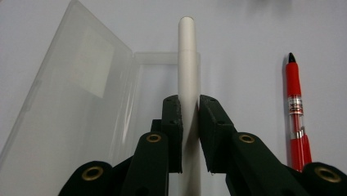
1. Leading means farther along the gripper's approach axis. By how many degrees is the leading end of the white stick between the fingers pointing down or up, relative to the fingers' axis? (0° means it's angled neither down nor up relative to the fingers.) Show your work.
Ends: upper (186, 17); lower (192, 195)
Axis, lower to upper (right, down, forward): (-0.01, -0.97, 0.24)
Fingers: (0.00, -0.30, 0.95)
Result: 59 degrees up.
